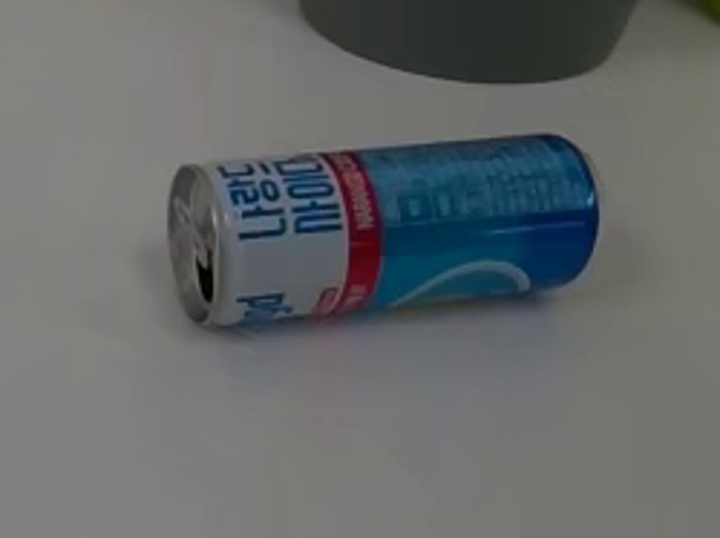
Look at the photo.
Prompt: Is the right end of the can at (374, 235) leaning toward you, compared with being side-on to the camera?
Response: Nope

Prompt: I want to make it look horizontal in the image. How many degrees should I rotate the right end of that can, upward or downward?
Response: Turn it down by 7°

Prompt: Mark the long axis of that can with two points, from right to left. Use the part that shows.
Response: (601, 209) and (169, 259)

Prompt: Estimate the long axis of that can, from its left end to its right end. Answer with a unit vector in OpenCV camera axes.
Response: [0.89, -0.11, 0.44]

